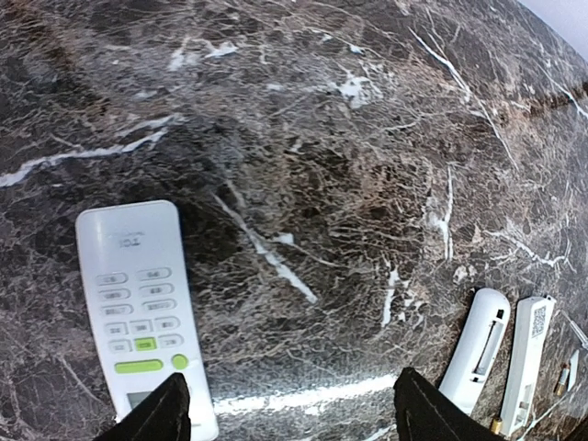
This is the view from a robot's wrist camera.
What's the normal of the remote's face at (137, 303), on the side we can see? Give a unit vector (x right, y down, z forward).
(0.32, -0.05, -0.94)
